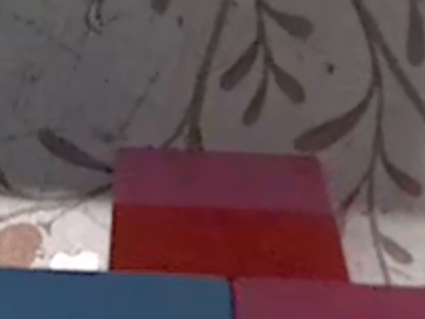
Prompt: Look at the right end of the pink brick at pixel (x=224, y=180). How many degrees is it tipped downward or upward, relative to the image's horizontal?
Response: down by 2°

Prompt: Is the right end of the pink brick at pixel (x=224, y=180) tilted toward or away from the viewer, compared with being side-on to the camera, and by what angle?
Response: away by 5°

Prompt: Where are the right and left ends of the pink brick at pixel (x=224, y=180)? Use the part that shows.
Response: (x=334, y=185) and (x=113, y=176)

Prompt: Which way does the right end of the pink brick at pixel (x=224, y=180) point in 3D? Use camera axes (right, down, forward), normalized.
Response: [1.00, 0.04, 0.07]

